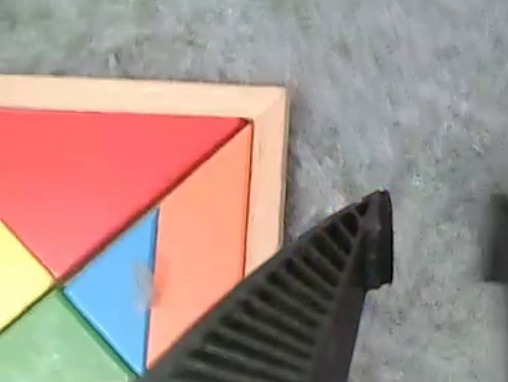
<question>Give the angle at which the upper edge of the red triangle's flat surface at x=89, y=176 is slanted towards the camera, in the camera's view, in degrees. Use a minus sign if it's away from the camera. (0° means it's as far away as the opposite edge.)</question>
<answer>-7</answer>
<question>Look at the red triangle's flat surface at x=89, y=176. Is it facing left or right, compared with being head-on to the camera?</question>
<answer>Left.</answer>
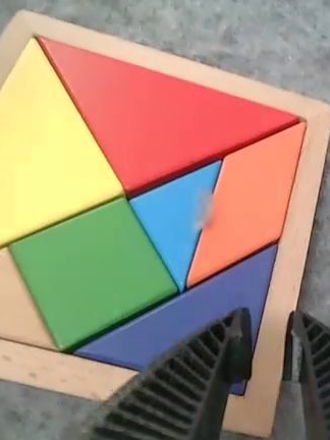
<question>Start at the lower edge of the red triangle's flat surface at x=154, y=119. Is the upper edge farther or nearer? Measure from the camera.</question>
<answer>Farther.</answer>
